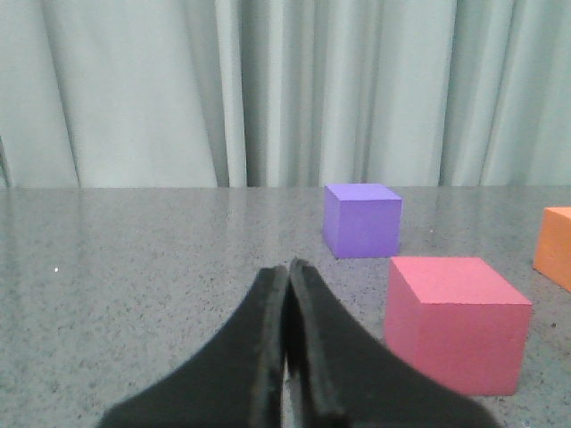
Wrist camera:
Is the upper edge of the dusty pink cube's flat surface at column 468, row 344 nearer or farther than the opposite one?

nearer

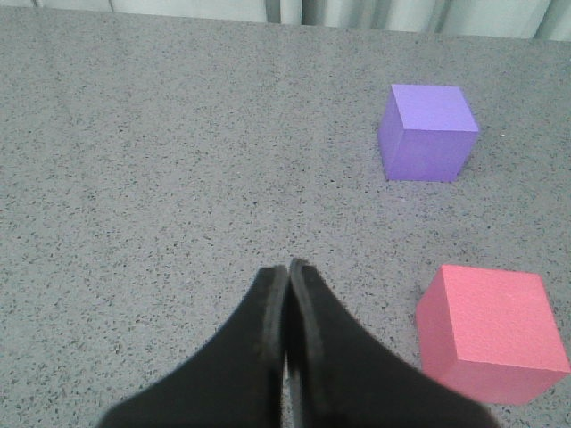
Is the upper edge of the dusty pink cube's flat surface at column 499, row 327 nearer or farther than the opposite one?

farther

